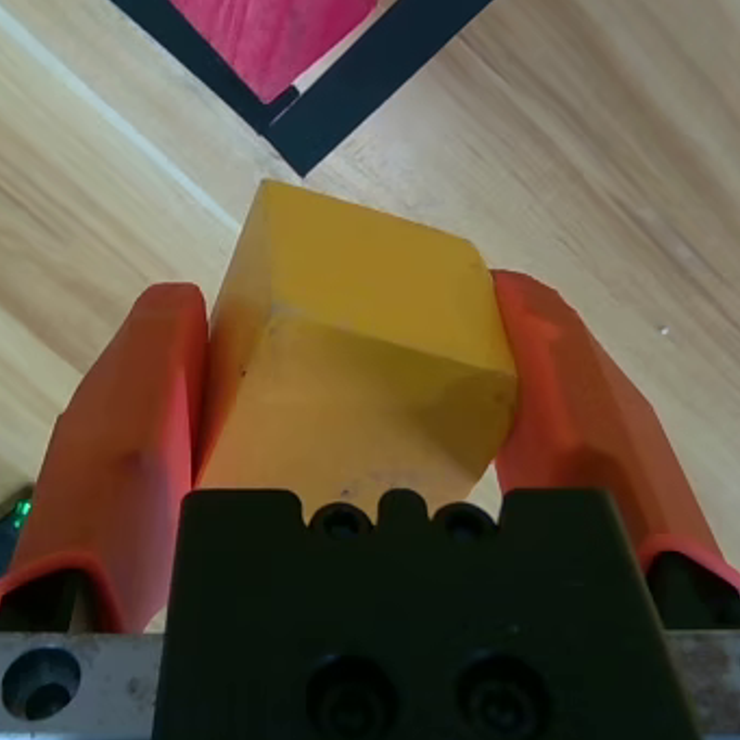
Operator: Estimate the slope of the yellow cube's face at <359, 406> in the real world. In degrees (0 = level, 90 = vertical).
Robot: 7°
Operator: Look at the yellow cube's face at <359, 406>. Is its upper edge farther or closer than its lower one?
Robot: Closer
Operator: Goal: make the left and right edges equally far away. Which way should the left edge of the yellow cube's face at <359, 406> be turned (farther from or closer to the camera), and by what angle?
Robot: Turn it 4° farther from the camera
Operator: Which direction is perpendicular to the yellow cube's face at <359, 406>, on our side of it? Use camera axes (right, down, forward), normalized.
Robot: x=0.07, y=0.59, z=-0.80
